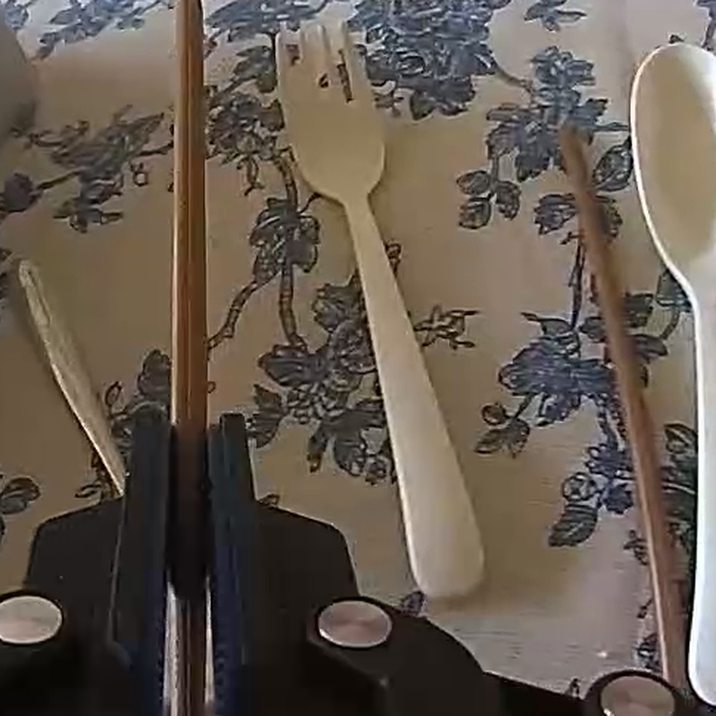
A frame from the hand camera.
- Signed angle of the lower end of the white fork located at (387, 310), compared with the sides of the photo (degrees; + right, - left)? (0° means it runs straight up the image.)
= 15
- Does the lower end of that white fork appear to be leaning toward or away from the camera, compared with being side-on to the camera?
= Toward
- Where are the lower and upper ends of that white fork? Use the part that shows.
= (457, 596) and (303, 26)
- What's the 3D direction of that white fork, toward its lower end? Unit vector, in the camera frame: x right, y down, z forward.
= x=0.18, y=0.78, z=-0.59
